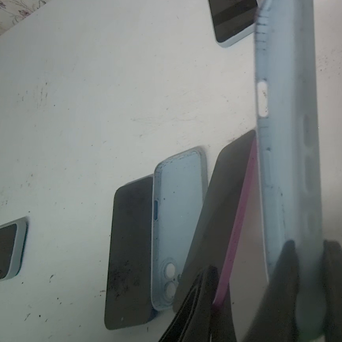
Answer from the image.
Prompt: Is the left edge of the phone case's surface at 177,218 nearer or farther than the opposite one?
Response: Farther.

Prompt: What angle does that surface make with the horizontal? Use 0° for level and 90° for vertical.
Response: 1°.

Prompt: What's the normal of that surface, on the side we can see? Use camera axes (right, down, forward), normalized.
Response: x=-0.73, y=-0.11, z=-0.68

